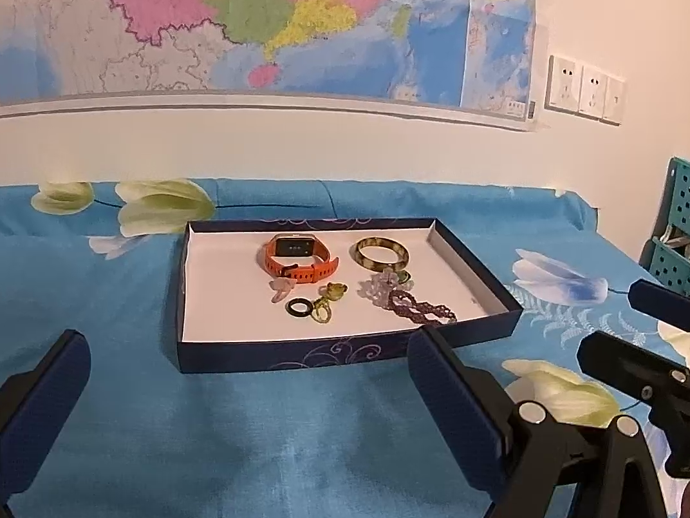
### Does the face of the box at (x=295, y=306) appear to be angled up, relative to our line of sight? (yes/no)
Yes.

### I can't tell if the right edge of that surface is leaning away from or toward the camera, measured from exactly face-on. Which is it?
Away.

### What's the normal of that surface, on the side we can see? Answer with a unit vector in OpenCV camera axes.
[0.16, -0.83, -0.53]

